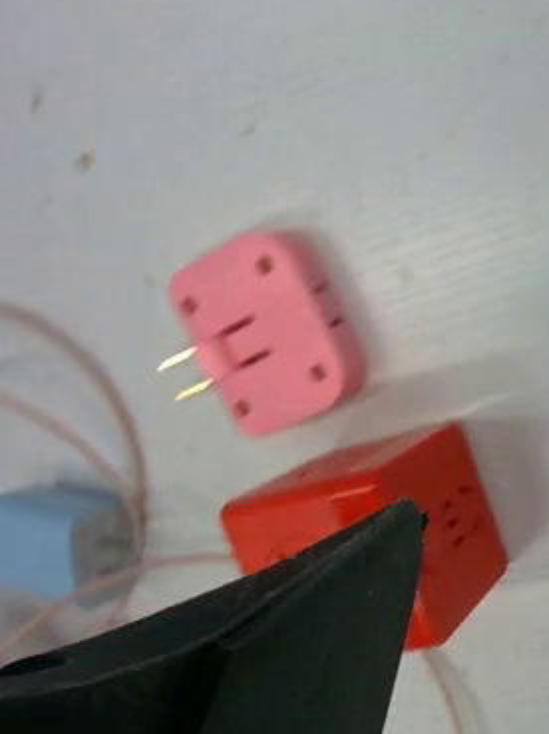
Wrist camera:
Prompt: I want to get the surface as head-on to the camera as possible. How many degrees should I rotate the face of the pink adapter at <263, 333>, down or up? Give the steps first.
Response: Normal (right, down, forward): (-0.61, 0.20, -0.77)
Result: Turn it 12 degrees up

